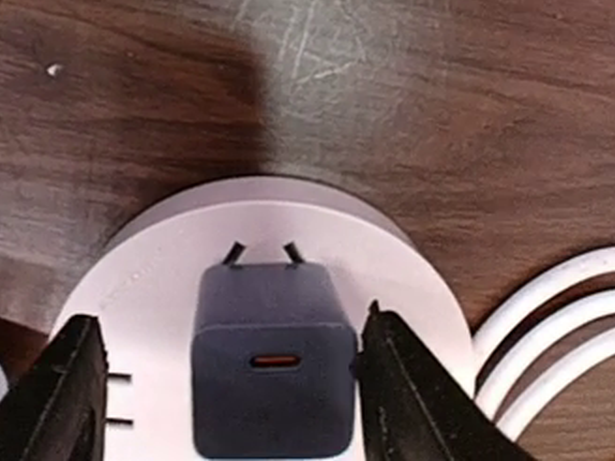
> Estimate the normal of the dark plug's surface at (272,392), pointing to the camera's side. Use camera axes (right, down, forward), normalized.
(0.10, 0.22, -0.97)
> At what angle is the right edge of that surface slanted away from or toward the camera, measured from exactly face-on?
3 degrees away from the camera
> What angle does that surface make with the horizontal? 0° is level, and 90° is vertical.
2 degrees
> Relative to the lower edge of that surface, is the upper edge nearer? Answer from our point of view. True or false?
True
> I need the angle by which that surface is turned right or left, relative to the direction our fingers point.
1 degree left
